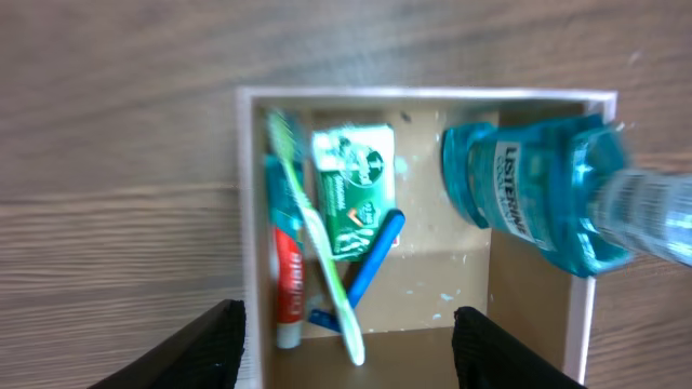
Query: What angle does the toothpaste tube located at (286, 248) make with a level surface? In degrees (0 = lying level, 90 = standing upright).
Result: 4 degrees
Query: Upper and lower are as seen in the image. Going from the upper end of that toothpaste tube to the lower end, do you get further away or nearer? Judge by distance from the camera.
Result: Further away
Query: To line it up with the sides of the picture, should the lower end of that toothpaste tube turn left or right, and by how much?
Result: Turn it left by 4 degrees
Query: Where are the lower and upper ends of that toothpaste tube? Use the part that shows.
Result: (293, 347) and (279, 155)
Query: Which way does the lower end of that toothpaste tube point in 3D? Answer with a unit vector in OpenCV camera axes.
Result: [0.02, 0.97, 0.25]
